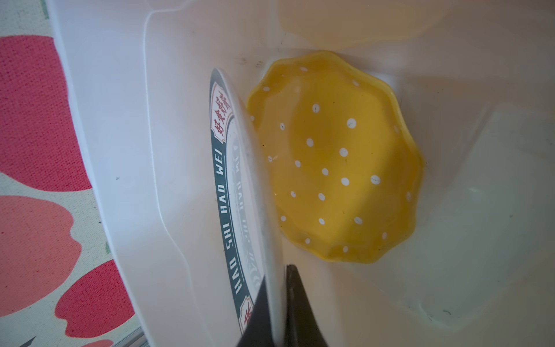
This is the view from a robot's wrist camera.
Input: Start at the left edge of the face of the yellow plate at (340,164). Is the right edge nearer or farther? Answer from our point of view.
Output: Nearer
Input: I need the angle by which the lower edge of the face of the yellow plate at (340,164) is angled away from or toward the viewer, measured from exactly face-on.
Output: 18 degrees away
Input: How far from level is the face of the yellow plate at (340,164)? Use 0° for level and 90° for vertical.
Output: 4 degrees
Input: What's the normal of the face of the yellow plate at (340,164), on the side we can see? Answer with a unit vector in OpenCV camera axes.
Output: x=-0.64, y=0.32, z=-0.69
